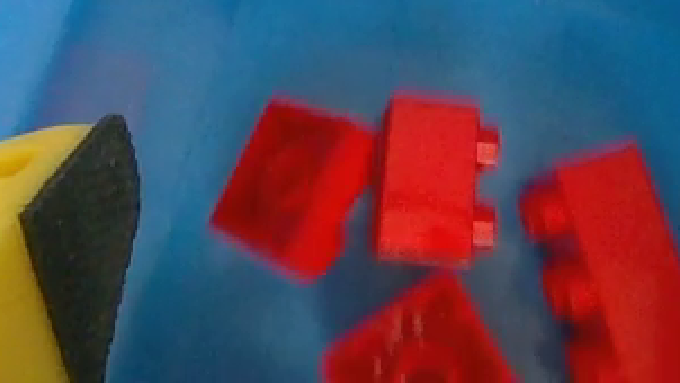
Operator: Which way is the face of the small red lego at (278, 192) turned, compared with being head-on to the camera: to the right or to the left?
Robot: Left
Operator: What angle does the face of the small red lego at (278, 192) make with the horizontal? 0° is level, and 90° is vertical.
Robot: 33 deg
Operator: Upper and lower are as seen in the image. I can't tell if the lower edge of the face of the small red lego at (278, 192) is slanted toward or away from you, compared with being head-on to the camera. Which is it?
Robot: Toward
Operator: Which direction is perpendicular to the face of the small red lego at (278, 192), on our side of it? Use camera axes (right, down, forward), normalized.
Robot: x=-0.50, y=-0.34, z=-0.80
